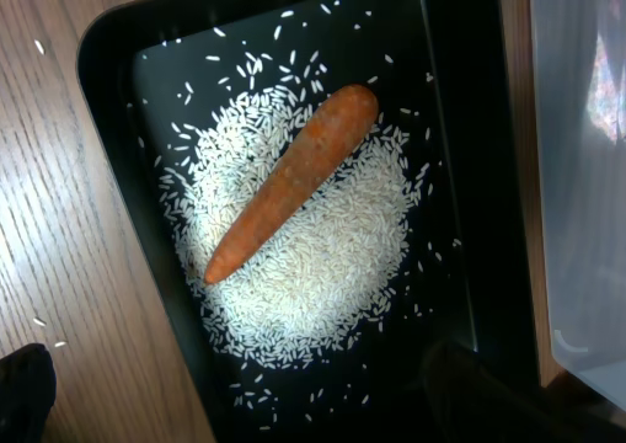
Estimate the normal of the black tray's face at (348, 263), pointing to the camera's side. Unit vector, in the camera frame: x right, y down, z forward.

[0.29, 0.24, -0.93]

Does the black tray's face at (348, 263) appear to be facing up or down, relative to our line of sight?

Down

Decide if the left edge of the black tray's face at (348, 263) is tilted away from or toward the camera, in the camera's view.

Toward the camera

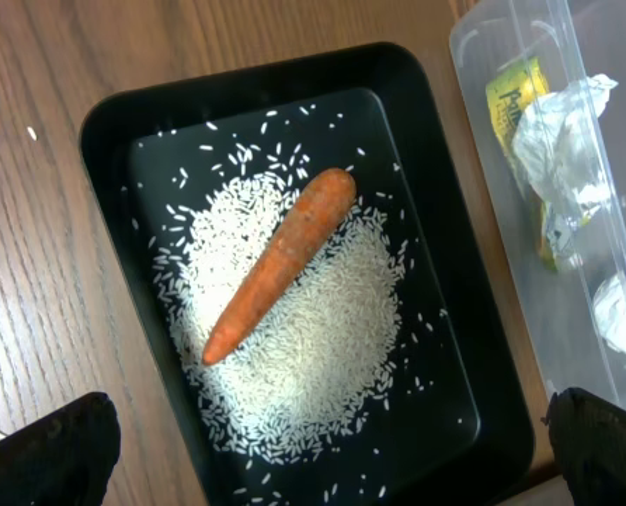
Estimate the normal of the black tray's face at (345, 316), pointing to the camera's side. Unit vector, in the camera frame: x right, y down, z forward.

[0.30, -0.04, -0.95]

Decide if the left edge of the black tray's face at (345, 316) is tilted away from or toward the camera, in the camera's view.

Toward the camera

